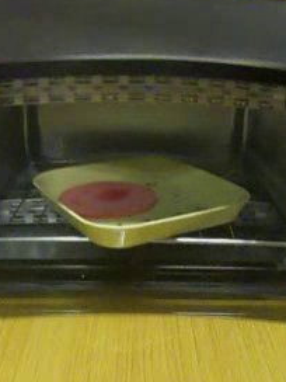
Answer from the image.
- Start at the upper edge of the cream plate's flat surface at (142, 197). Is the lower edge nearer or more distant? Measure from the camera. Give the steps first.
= Normal (right, down, forward): (-0.04, -0.90, -0.43)
Result: Nearer
